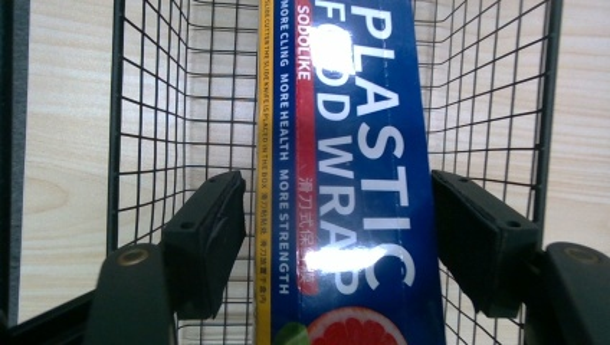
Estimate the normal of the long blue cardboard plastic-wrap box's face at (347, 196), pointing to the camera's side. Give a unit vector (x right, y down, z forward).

(0.17, -0.21, -0.96)

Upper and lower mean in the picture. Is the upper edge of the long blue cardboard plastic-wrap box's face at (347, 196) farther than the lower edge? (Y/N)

Y

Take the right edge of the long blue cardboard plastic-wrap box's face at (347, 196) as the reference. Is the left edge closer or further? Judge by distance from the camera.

Closer.

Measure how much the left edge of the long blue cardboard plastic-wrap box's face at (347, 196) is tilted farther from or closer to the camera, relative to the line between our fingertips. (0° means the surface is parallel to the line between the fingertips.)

10° closer.

